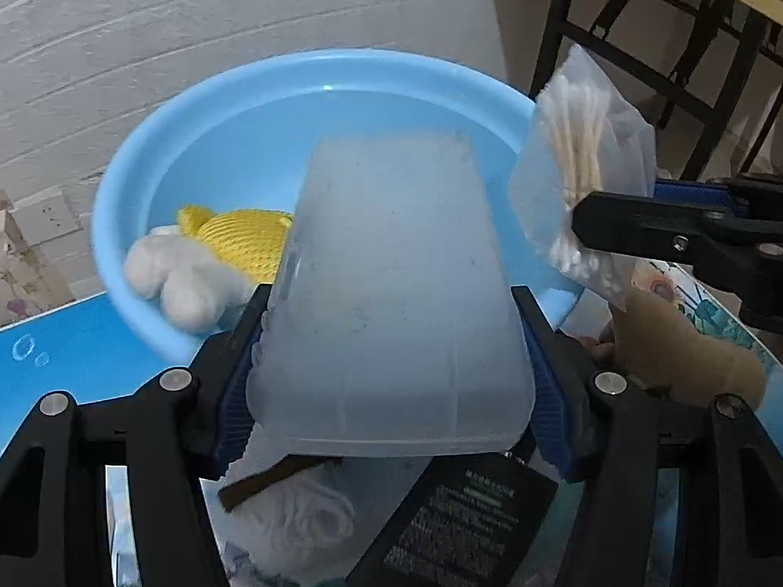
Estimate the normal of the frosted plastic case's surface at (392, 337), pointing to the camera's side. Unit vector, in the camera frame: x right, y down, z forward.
x=0.06, y=-0.42, z=-0.91
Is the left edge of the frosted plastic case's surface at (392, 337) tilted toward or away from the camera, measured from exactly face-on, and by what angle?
toward the camera by 4 deg
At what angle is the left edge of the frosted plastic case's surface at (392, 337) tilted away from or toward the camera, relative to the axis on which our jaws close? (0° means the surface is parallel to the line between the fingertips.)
toward the camera by 3 deg
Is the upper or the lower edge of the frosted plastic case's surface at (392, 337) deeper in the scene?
the upper edge
